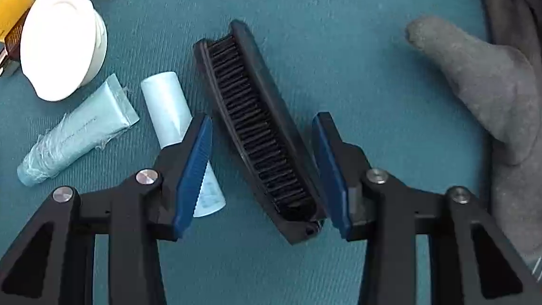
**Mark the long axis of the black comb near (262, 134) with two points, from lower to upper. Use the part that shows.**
(311, 237) and (216, 27)

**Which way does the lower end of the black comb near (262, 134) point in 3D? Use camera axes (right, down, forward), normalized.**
[0.41, 0.91, 0.11]

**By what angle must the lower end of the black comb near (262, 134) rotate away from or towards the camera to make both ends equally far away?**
Turn it towards the camera by 3 deg

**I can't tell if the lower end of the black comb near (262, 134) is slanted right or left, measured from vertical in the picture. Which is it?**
Right

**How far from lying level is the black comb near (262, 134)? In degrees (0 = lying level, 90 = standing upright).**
2 deg

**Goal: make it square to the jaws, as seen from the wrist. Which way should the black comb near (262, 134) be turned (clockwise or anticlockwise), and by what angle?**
Turn it clockwise by 27 deg

